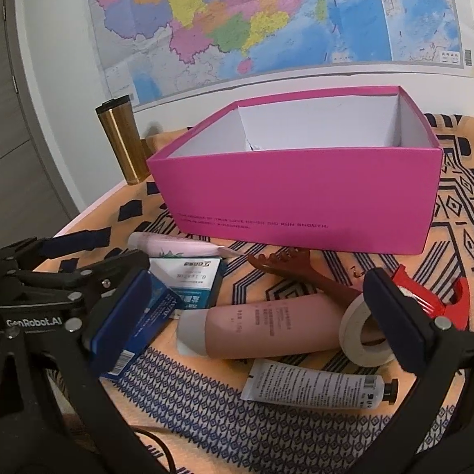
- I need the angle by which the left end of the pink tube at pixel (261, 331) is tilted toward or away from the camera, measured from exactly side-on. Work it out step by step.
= Ends: left (176, 334); right (345, 317)
Axis, right to left (right, down, forward): [-0.99, 0.12, 0.11]
Result: away by 4°
